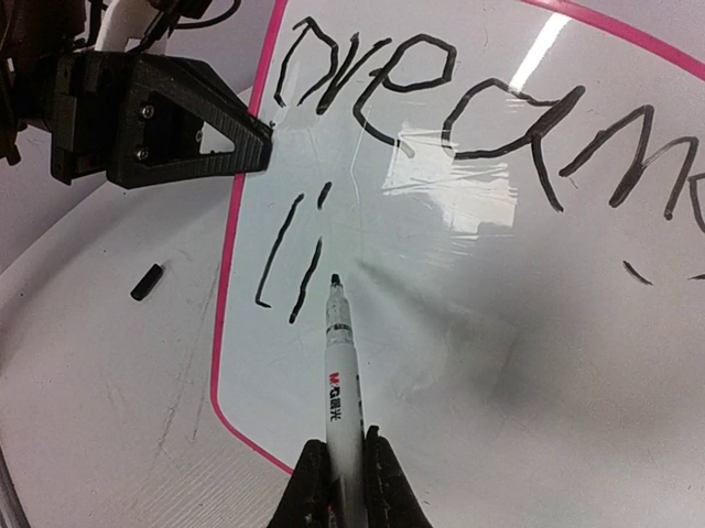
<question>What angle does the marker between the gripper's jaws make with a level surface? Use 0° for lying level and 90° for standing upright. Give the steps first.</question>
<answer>Ends: lower (350,527); upper (337,274)
Axis, upper to lower (right, down, forward): (0.06, 0.64, -0.77)
Up: (-0.08, -0.56, -0.83)
Result: 16°</answer>
